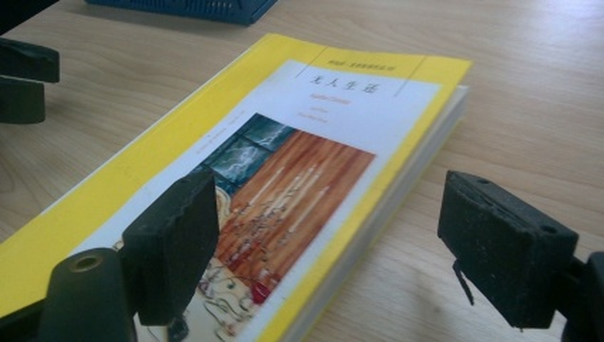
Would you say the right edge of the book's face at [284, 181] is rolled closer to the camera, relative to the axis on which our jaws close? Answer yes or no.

yes

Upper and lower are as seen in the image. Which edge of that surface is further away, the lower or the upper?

the upper edge

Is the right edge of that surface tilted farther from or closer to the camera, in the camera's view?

closer to the camera

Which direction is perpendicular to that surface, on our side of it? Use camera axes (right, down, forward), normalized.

x=-0.25, y=-0.60, z=-0.76

